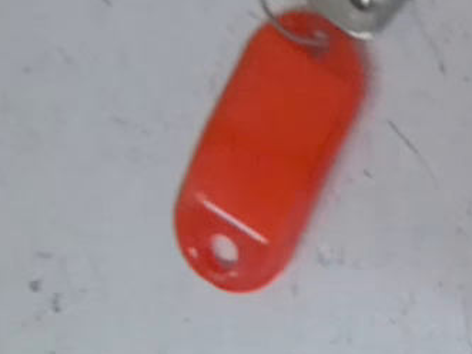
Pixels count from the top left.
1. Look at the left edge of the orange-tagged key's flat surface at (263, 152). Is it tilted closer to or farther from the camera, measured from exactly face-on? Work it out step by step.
Normal (right, down, forward): [-0.49, 0.01, -0.87]
Result: Farther.
